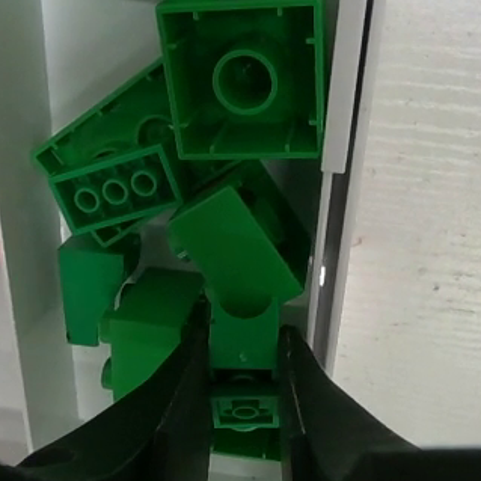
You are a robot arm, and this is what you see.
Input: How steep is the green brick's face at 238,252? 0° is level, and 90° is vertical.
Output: 3 degrees
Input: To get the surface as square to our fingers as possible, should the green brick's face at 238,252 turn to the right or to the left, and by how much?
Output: Turn it to the right by 8 degrees
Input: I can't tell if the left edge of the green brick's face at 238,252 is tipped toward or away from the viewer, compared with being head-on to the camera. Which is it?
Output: Away from the viewer
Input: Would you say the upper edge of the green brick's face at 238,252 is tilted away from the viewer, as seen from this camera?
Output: No
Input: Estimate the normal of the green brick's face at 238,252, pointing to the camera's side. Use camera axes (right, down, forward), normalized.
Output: x=-0.17, y=0.38, z=-0.91
